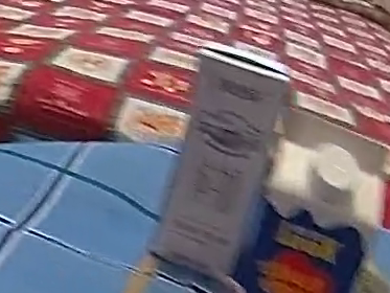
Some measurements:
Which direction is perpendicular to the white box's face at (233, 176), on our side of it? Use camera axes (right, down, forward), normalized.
[-0.18, 0.27, -0.95]
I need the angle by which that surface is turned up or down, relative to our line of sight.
Down by 18°
